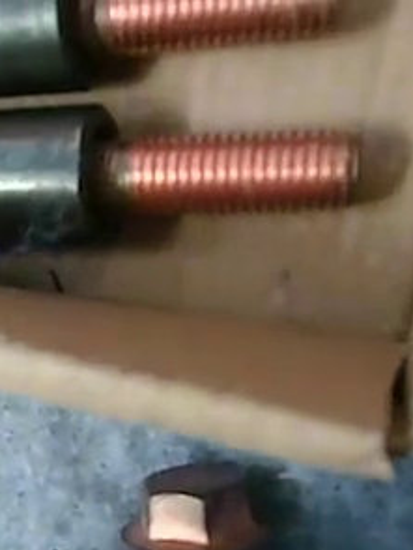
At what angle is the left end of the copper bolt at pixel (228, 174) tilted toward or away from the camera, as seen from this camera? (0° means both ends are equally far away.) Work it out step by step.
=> Ends: left (105, 179); right (358, 168)
Axis, right to left (right, down, forward): [-0.98, -0.01, 0.18]
Result: 9° away.
